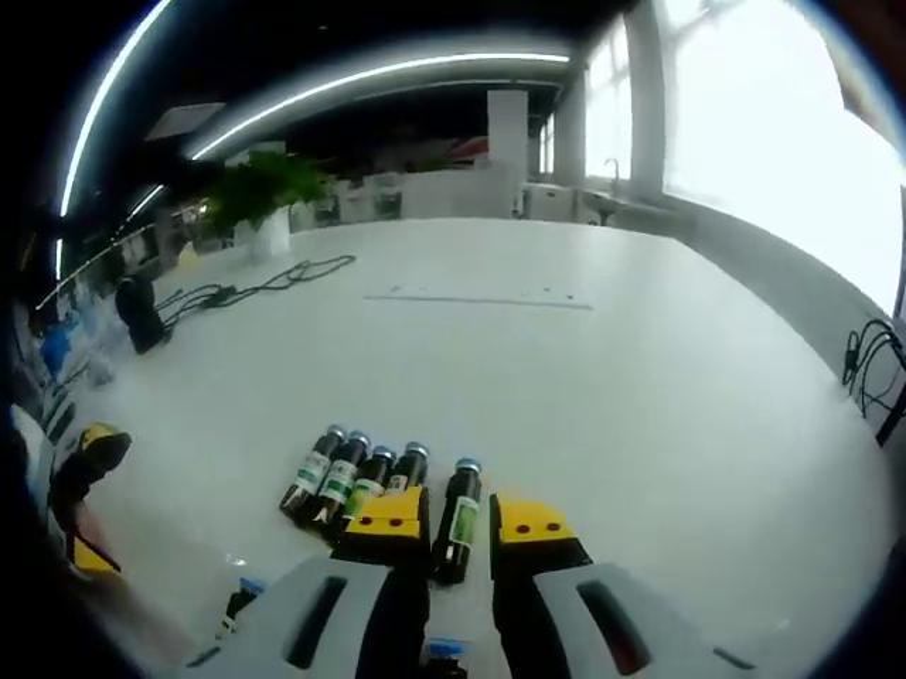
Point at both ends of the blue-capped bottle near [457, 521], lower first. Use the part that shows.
[445, 583] and [469, 458]
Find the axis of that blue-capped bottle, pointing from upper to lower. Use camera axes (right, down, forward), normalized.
(-0.19, 0.55, -0.81)
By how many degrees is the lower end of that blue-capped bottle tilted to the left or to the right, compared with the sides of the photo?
11 degrees left
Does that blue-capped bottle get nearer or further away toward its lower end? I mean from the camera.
nearer
